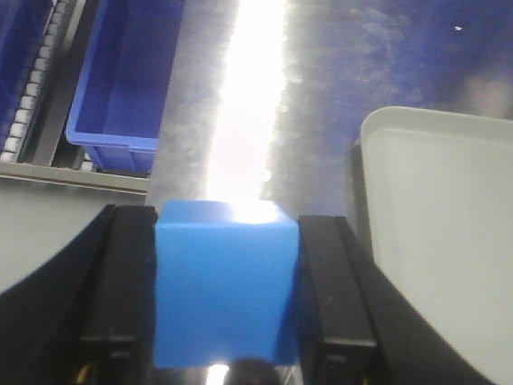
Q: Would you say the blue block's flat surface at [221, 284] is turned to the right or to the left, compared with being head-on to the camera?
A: Right.
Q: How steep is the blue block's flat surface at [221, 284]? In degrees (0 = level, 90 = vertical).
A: 47 deg.
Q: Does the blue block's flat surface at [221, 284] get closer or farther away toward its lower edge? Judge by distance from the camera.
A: Farther away.
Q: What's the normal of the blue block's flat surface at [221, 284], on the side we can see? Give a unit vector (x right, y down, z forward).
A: x=0.20, y=0.33, z=-0.92
